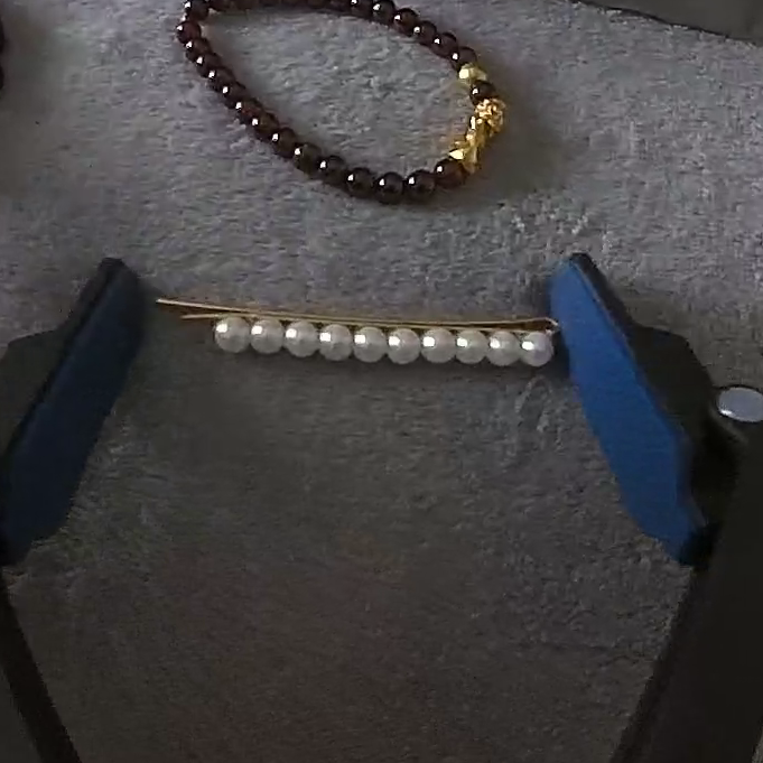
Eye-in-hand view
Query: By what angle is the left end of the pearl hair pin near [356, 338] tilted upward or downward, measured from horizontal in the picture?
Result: 4 degrees upward
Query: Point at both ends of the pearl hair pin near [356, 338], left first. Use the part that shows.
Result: [156, 317] and [556, 345]
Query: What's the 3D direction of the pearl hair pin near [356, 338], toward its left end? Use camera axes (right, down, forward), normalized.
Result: x=-1.00, y=-0.07, z=-0.01
